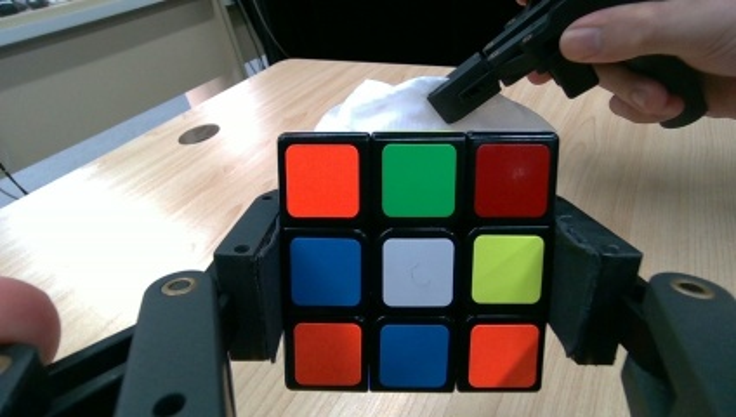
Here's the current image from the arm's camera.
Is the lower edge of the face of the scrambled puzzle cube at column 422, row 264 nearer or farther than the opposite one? Farther
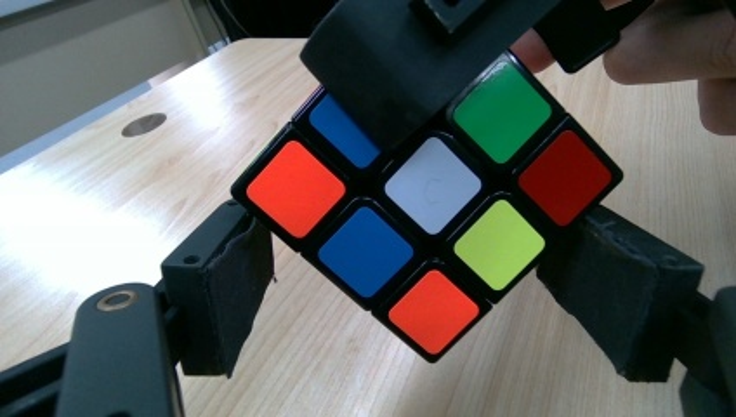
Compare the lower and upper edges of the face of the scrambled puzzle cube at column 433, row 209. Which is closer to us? The upper edge
